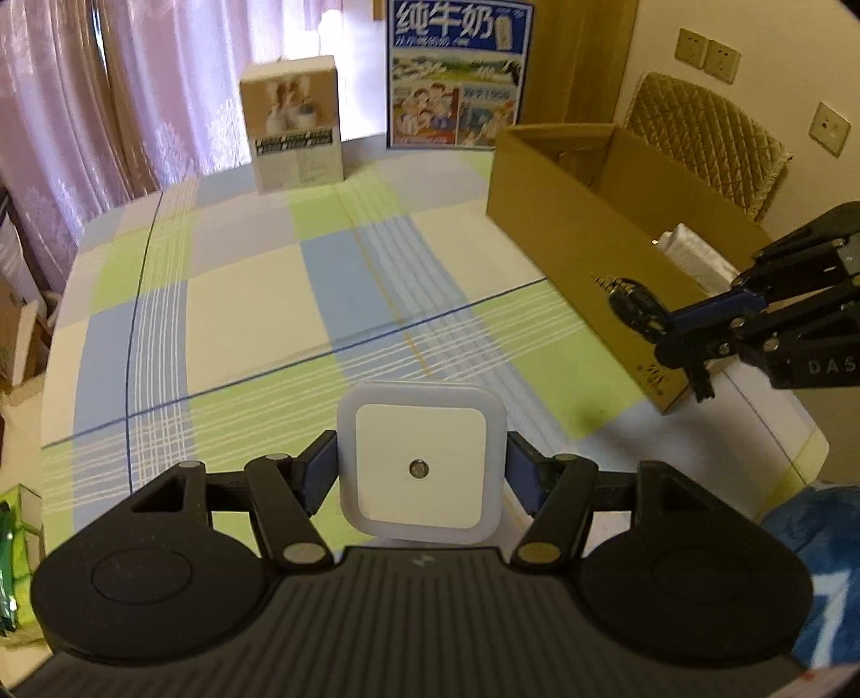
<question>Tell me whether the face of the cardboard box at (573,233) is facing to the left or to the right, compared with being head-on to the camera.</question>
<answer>left</answer>
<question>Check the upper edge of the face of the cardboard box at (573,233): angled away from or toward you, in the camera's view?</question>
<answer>toward</answer>
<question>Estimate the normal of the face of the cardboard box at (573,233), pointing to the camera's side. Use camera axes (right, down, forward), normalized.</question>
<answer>(-0.90, 0.34, -0.26)</answer>
